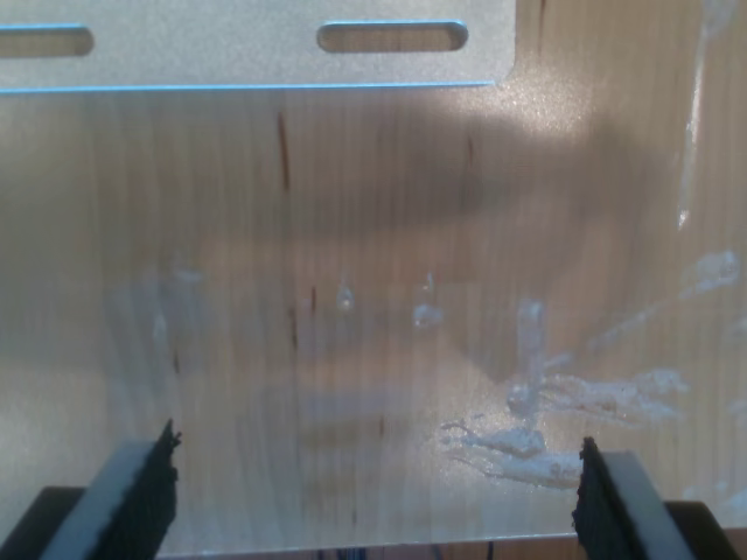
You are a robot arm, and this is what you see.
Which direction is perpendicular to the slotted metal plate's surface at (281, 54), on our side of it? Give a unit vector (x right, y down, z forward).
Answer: x=0.08, y=0.21, z=-0.97
